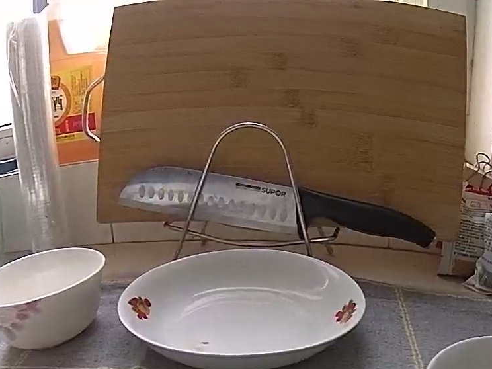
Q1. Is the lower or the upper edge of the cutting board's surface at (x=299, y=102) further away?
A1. The upper edge.

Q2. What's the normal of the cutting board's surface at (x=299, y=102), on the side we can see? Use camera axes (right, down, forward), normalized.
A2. (-0.13, -0.12, -0.98)

